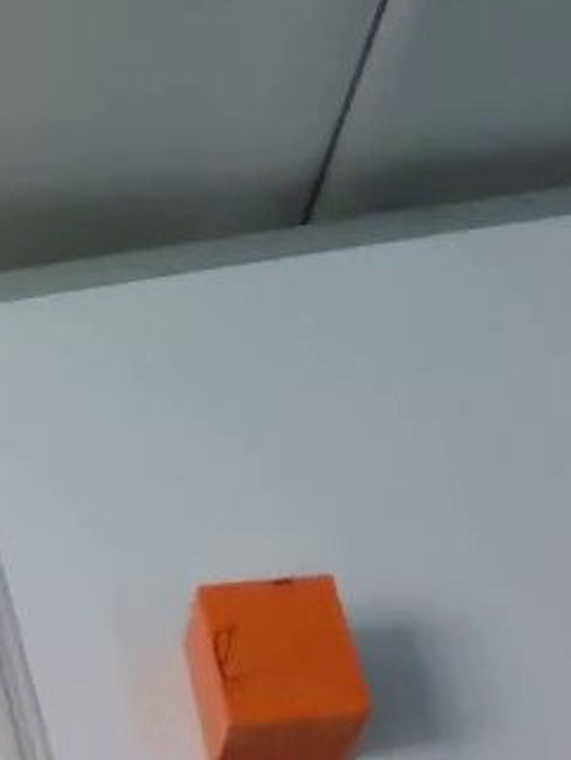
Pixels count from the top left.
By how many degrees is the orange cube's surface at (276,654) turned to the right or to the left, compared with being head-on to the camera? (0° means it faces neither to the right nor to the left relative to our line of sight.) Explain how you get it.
Normal (right, down, forward): (0.19, -0.56, -0.80)
Result: right by 12°

